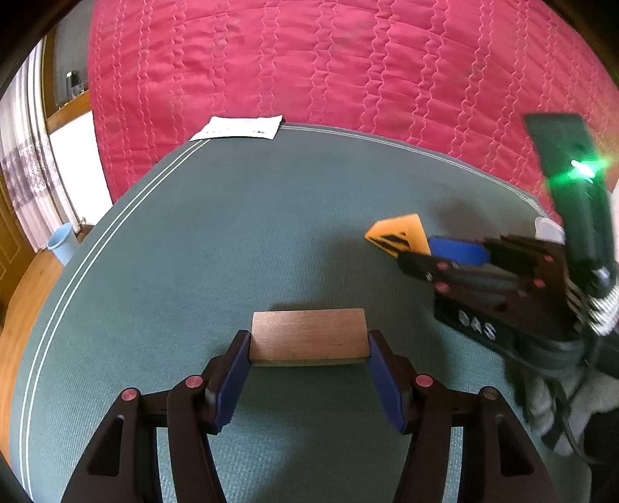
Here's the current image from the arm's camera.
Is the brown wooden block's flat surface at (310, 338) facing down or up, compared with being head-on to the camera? up
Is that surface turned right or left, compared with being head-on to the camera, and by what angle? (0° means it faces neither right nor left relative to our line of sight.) left by 2 deg
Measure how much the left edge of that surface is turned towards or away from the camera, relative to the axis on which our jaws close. away by 3 deg
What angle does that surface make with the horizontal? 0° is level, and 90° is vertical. 8 deg
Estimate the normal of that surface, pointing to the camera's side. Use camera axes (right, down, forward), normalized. [-0.04, -0.64, -0.77]
